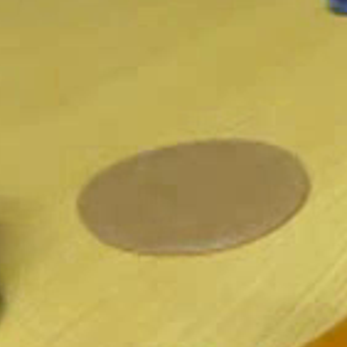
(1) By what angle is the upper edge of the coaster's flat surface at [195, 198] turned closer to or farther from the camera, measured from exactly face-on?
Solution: Farther from the camera by 58°.
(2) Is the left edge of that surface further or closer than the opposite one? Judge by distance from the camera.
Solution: Further.
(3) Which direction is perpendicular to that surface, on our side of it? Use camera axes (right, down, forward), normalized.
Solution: x=-0.25, y=-0.84, z=-0.49
